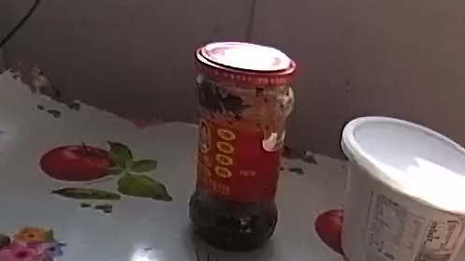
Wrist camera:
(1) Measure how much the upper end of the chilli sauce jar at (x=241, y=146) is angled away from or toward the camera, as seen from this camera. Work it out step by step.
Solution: Ends: upper (x=247, y=42); lower (x=229, y=250)
Axis, lower to upper (right, down, forward): [0.09, -0.91, -0.40]
Result: Toward the camera by 26 deg
